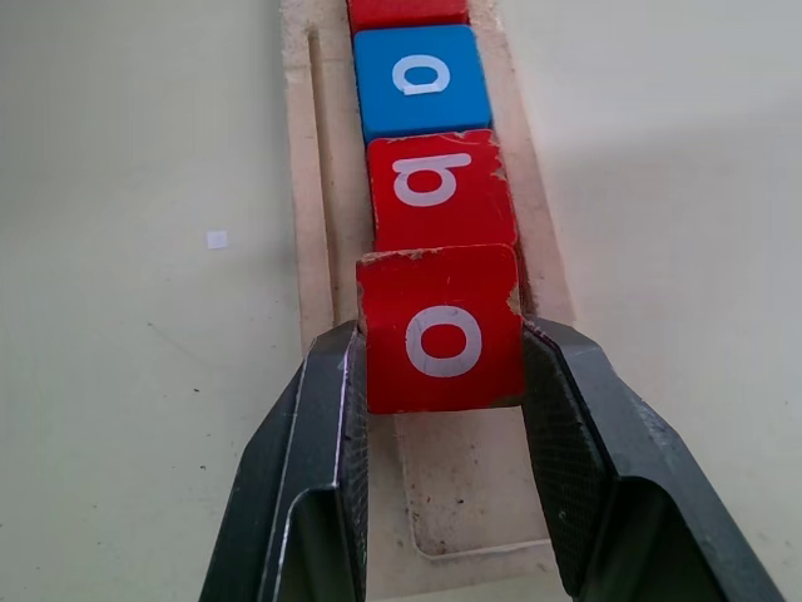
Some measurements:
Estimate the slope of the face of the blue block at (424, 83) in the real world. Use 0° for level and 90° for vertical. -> 3 degrees
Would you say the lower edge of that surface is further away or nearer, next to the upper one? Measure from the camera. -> Nearer
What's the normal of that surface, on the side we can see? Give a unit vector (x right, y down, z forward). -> x=0.04, y=-0.27, z=-0.96
